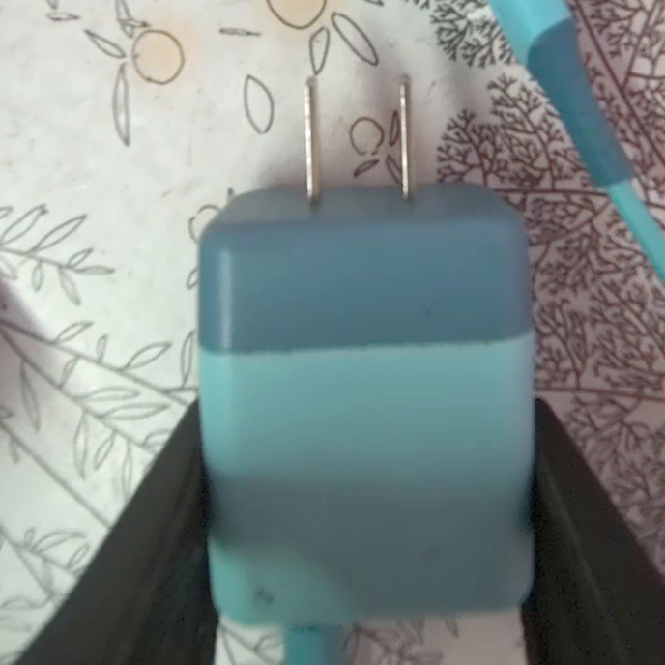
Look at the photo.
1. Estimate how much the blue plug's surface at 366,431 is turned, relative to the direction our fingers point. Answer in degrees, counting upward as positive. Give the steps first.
Normal (right, down, forward): [-0.04, 0.34, -0.94]
Fingers: [0.04, -0.74, 0.68]
Result: 28
